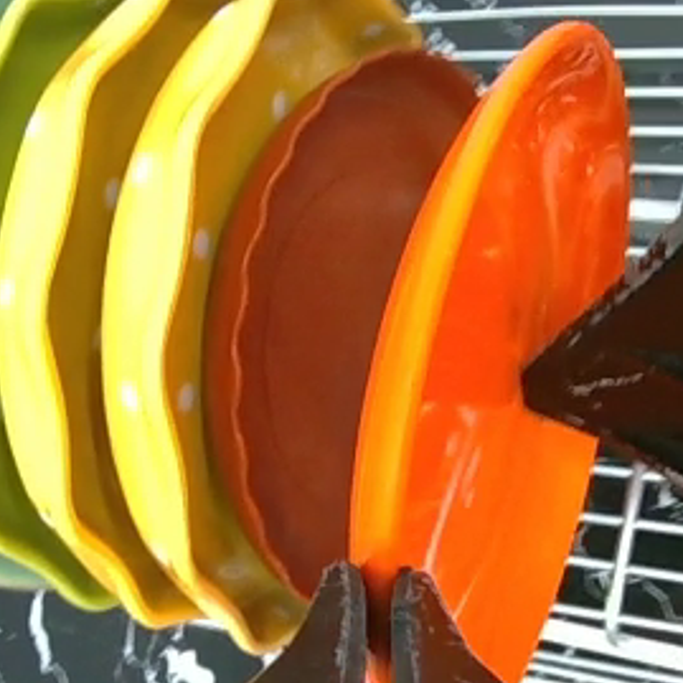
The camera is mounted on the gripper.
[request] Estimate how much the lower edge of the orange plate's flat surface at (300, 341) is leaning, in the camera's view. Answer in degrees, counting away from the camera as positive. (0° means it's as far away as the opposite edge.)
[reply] 4
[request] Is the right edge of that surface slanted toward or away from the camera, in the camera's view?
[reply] away
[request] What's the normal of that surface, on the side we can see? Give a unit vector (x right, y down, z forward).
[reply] (0.89, 0.04, -0.46)
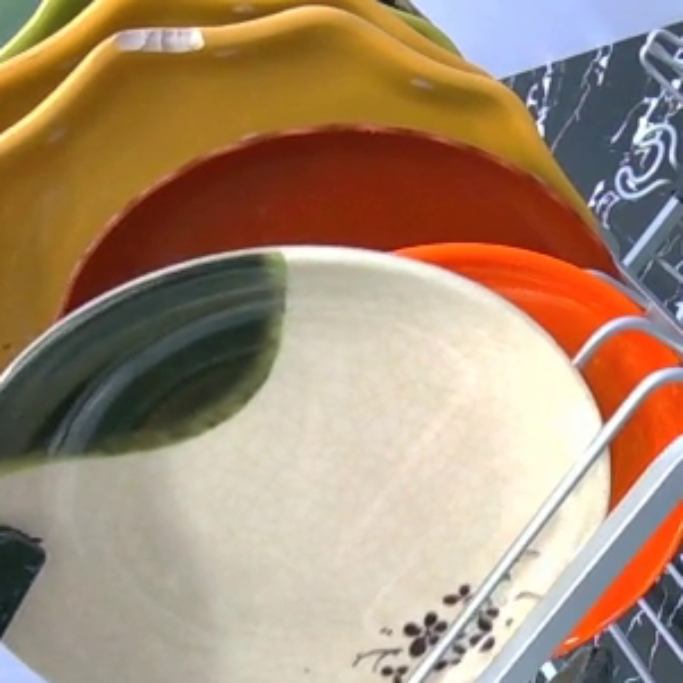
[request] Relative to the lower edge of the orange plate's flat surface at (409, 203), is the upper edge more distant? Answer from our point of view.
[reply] no
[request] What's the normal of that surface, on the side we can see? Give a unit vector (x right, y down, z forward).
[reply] (0.05, 0.41, -0.91)
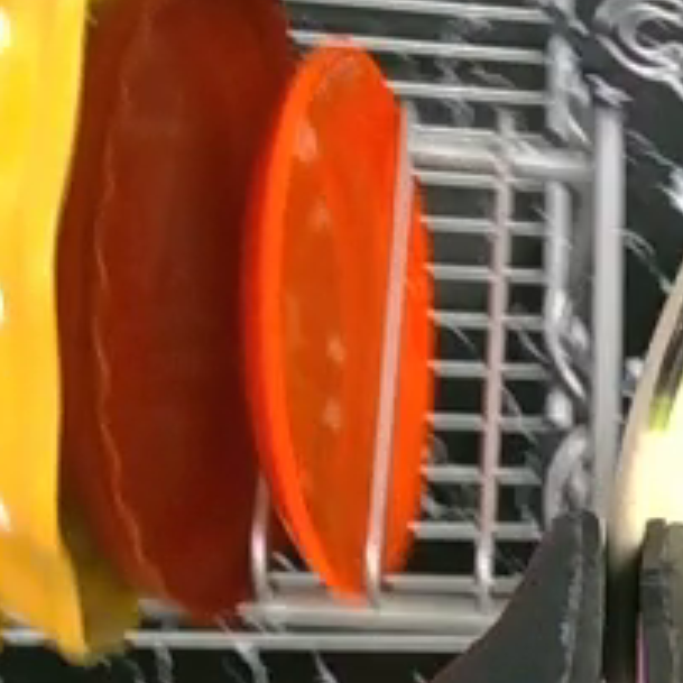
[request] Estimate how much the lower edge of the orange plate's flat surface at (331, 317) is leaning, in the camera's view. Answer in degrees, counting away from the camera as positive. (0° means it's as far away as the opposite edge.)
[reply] -5
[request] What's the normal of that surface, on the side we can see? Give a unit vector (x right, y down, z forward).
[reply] (0.93, -0.03, -0.36)
